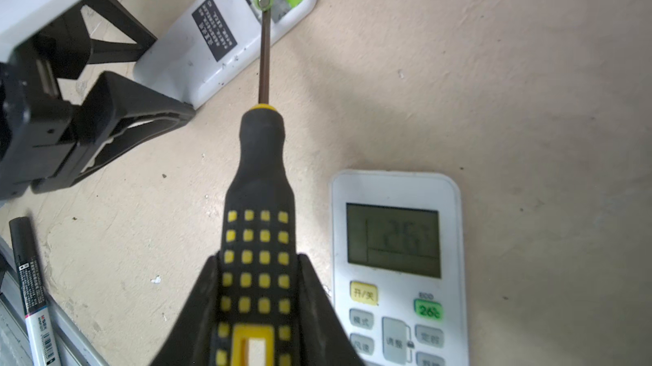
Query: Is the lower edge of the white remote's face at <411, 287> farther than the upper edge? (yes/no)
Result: Yes
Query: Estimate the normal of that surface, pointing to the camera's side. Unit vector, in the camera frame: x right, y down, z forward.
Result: (-0.21, 0.12, -0.97)
